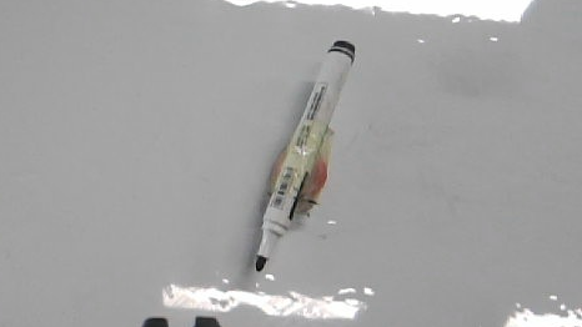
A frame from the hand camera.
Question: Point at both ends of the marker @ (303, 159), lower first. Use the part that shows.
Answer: (261, 272) and (346, 42)

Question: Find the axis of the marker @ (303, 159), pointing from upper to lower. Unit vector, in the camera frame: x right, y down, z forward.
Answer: (-0.32, 0.89, -0.32)

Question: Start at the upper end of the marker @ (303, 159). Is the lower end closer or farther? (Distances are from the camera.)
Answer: Closer.

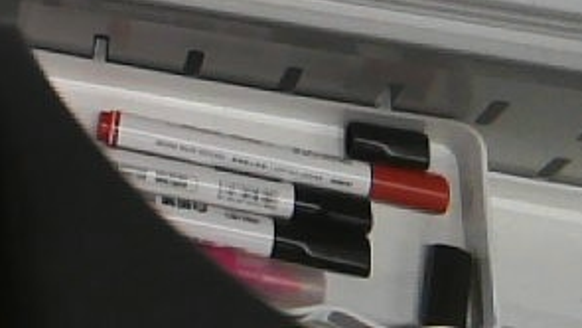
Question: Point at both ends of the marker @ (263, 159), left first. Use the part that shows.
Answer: (97, 125) and (449, 197)

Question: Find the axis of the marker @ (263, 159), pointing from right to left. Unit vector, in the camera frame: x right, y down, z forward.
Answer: (-0.97, -0.15, -0.19)

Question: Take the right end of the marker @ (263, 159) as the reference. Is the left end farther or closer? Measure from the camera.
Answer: Closer.

